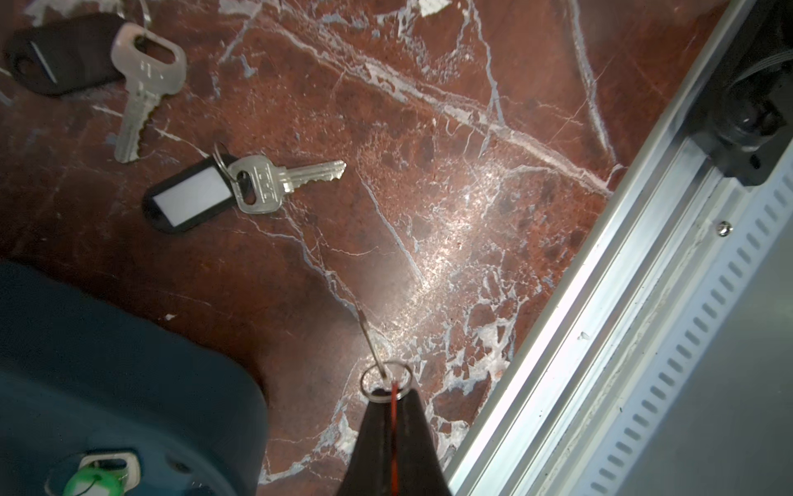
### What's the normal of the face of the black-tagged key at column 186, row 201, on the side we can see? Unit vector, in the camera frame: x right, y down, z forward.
[0.20, 0.21, -0.96]

